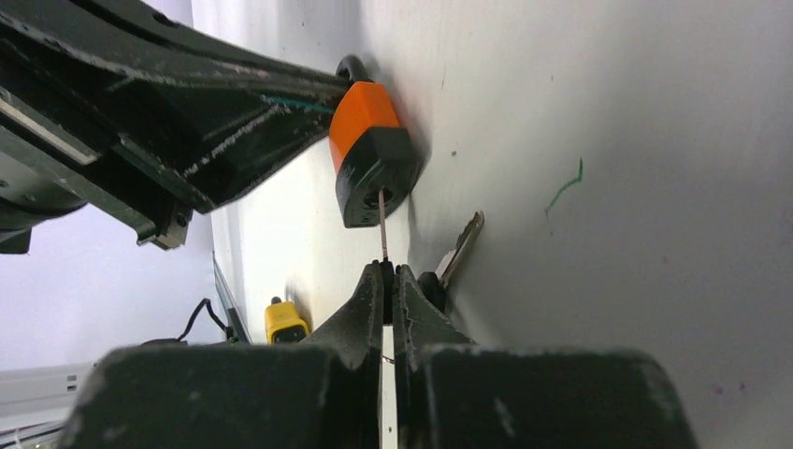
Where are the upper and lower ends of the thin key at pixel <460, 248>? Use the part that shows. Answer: <484, 213> and <436, 283>
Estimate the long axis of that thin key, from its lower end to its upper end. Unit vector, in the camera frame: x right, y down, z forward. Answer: [0.35, -0.70, -0.63]
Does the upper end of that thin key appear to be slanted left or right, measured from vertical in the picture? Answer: right
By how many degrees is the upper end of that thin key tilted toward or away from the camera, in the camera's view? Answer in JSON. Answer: {"direction": "toward", "degrees": 38}
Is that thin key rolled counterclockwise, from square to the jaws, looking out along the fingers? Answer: no
